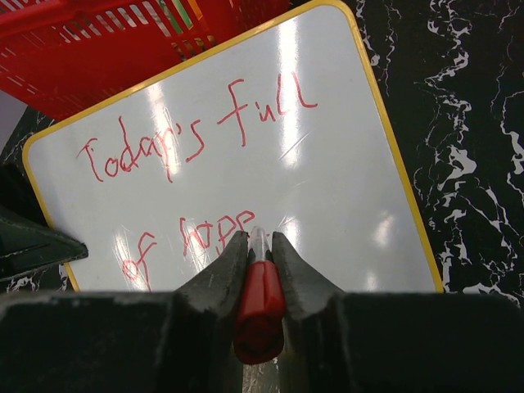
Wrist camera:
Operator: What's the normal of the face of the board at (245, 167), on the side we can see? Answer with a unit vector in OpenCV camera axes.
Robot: x=-0.18, y=0.14, z=-0.97
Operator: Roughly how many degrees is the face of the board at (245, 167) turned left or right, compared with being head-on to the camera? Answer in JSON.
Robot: {"direction": "left", "degrees": 13}
